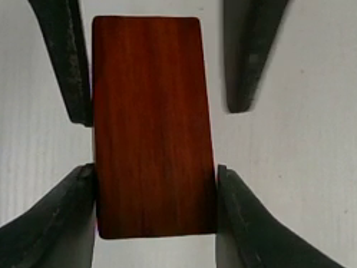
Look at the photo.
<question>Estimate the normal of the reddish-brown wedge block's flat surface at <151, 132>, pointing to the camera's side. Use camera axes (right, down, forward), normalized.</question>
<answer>x=0.14, y=-0.29, z=-0.95</answer>
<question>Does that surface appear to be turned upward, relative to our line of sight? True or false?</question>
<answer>true</answer>
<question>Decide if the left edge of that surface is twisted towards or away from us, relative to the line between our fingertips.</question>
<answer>towards</answer>
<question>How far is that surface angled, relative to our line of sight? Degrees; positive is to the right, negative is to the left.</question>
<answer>6</answer>
